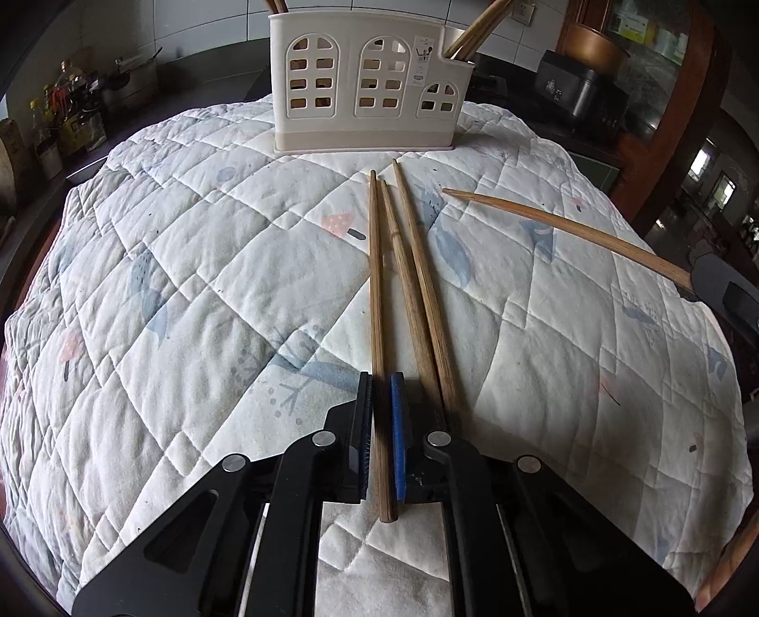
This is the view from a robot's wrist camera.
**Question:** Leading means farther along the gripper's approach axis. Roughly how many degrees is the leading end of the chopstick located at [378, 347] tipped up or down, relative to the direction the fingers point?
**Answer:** Up by 40°.

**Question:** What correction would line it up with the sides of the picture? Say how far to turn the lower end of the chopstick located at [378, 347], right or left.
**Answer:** Turn it left by 2°.

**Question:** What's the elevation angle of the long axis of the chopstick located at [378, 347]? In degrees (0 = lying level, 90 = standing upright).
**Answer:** 1°.

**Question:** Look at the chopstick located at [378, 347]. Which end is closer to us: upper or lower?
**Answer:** The lower end.

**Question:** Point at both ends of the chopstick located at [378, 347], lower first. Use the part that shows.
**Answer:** [385, 522] and [373, 170]

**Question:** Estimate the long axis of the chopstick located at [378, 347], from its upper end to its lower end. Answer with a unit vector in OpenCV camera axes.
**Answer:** (0.03, 0.82, -0.57)

